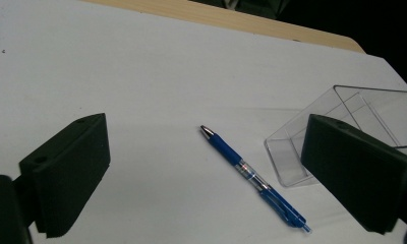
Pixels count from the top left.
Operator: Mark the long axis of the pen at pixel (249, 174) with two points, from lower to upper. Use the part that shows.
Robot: (309, 233) and (201, 126)
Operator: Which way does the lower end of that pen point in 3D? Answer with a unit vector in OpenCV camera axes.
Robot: [0.70, 0.70, -0.14]
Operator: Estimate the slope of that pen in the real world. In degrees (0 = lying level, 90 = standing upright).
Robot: 0°.
